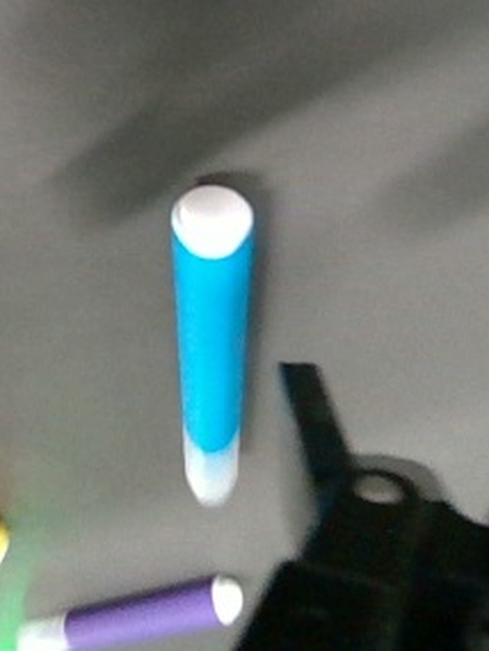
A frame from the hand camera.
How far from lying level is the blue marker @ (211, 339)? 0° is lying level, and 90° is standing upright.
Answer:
1°
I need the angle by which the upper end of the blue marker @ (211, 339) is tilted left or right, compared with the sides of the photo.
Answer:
1° left
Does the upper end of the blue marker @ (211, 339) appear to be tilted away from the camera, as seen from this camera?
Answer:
no
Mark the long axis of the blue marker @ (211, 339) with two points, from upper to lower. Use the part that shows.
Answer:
(209, 186) and (214, 506)
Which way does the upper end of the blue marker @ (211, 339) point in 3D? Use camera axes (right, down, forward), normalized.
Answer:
(0.03, -0.49, -0.87)
